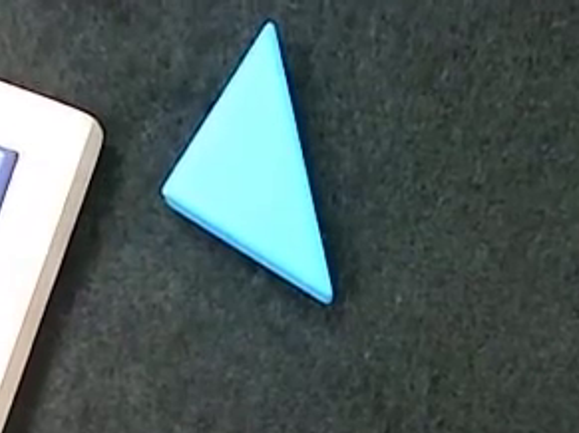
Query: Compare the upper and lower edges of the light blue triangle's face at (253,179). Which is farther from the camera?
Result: Upper
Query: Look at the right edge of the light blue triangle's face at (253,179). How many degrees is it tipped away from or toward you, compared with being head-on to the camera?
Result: Toward by 2°
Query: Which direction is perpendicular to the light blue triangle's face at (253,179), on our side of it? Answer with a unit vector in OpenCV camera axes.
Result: x=0.01, y=-0.23, z=-0.97
